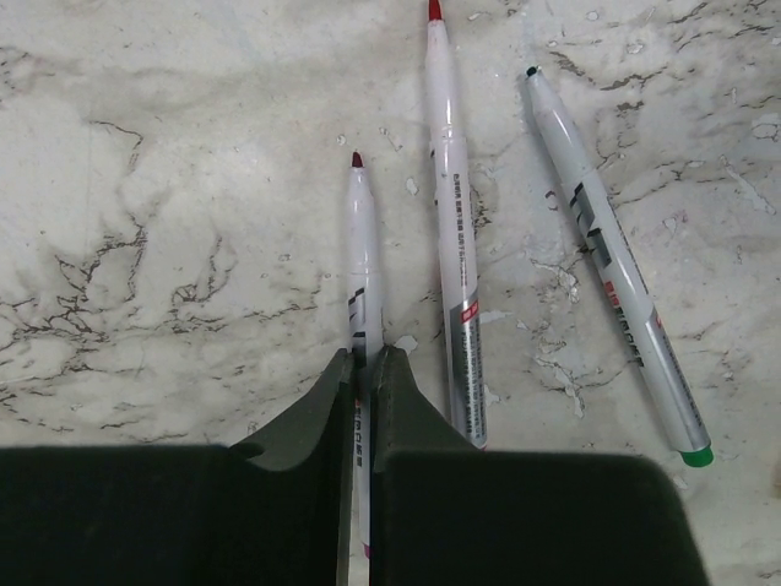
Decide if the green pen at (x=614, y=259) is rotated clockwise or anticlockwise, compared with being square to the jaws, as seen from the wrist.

anticlockwise

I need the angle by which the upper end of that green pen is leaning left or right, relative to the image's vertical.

24° left

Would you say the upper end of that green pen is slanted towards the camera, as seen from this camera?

yep

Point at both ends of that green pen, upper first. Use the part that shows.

(x=529, y=68) and (x=703, y=466)

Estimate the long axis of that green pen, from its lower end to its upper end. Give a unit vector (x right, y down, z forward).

x=-0.47, y=-0.86, z=-0.17

